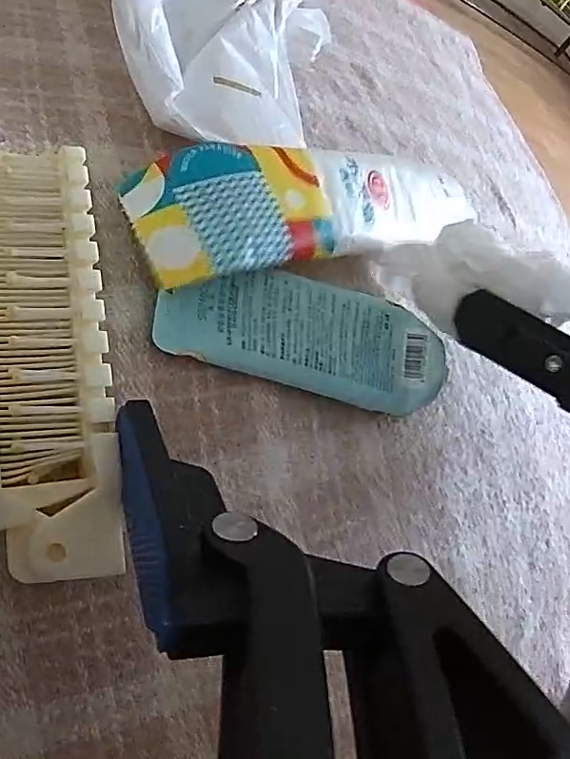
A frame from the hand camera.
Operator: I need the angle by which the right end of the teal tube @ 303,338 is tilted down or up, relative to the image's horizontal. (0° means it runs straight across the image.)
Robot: Down by 15°
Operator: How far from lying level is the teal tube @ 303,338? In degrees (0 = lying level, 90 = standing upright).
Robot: 6°
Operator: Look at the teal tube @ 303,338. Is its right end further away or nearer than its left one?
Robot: Further away
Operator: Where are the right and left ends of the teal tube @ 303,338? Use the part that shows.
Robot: 448,376 and 155,300
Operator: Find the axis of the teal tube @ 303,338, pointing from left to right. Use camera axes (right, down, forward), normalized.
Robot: [0.85, 0.20, 0.49]
